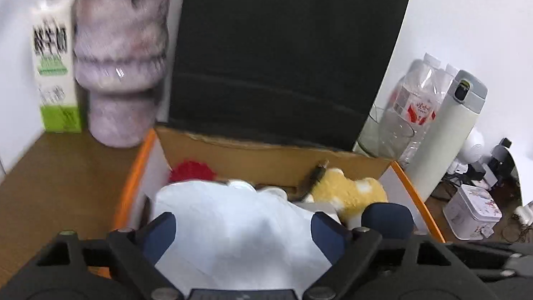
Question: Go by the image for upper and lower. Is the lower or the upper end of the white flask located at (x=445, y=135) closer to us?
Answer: Upper

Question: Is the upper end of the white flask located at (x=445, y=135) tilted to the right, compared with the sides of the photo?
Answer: Yes

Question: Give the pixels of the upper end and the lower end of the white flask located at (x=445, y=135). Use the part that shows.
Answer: (x=471, y=74) and (x=412, y=192)

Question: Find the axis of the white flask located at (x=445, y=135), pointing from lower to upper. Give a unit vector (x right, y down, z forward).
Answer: [0.18, -0.81, -0.56]

